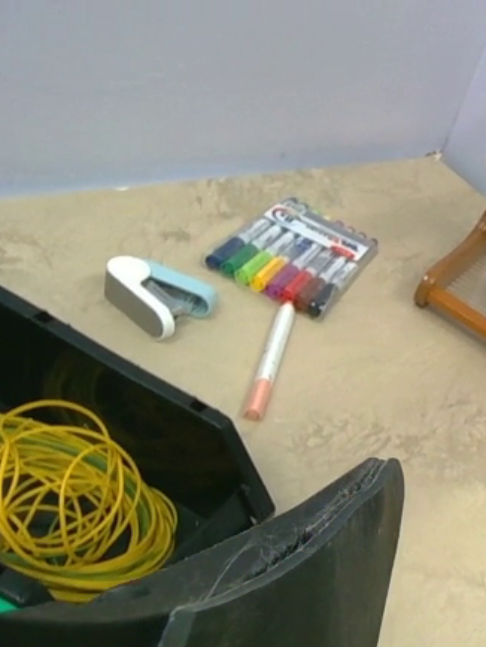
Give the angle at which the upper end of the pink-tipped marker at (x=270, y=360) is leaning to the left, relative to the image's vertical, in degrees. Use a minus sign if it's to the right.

-18

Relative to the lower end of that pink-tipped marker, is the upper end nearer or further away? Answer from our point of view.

Further away

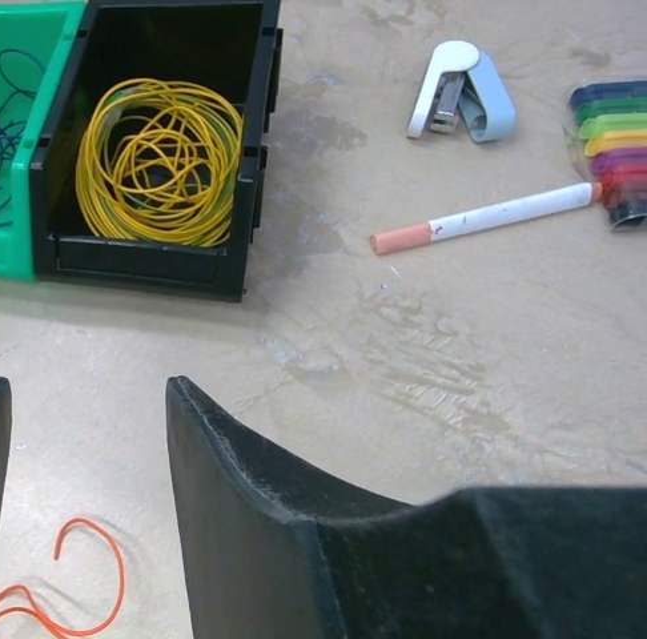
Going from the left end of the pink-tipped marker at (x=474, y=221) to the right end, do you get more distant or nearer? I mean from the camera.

More distant

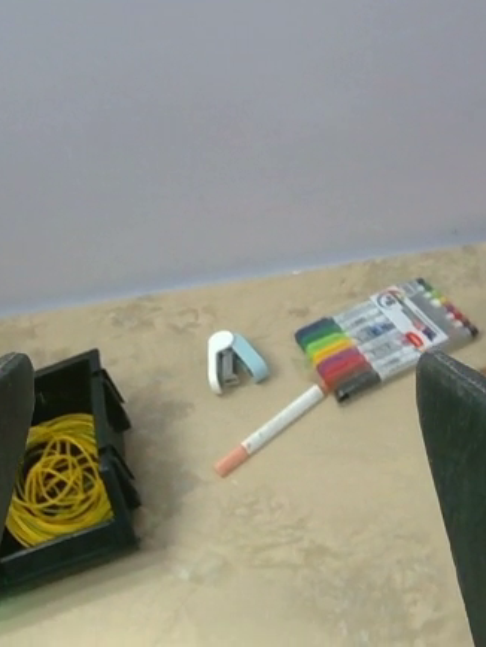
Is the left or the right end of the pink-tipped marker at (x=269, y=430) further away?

The right end

